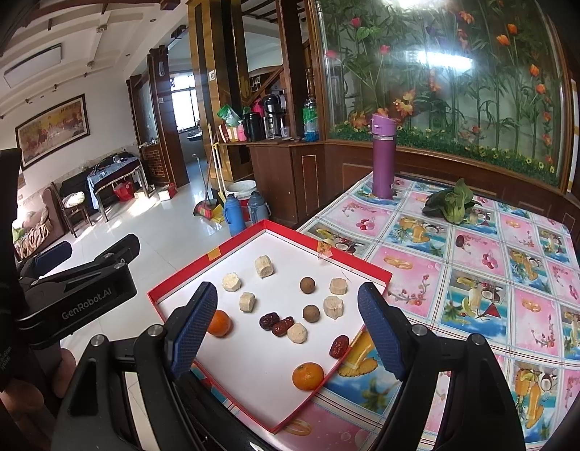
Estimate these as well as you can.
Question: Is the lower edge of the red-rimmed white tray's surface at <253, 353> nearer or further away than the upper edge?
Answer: Nearer

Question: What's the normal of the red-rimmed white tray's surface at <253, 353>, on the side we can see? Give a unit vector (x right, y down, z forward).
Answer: [-0.04, -0.84, -0.53]

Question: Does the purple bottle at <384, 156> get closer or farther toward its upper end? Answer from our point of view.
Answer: Closer

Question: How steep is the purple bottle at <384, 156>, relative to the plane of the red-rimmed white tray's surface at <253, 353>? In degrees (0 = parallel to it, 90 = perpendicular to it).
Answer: 84°

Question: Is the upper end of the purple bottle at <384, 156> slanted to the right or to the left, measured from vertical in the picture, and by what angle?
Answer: To the left by 1°

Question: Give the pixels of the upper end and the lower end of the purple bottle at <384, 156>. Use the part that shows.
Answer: <382, 113> and <383, 198>

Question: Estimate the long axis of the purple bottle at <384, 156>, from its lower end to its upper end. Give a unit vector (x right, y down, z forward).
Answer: [-0.14, -0.85, -0.50]

